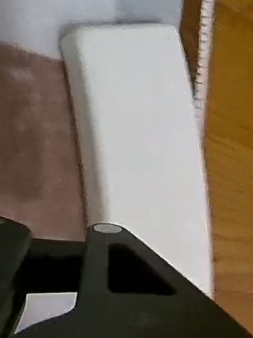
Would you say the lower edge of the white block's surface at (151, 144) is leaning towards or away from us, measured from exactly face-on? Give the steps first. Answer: Normal (right, down, forward): [0.54, -0.11, -0.83]
Result: Towards
